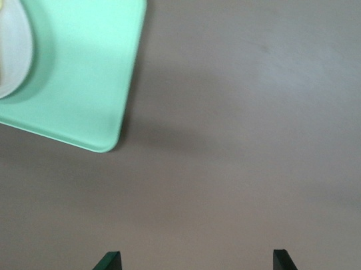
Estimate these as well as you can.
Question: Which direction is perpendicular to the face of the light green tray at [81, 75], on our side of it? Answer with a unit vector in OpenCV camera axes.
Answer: (-0.16, 0.24, -0.96)

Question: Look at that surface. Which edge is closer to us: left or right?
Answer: the right edge

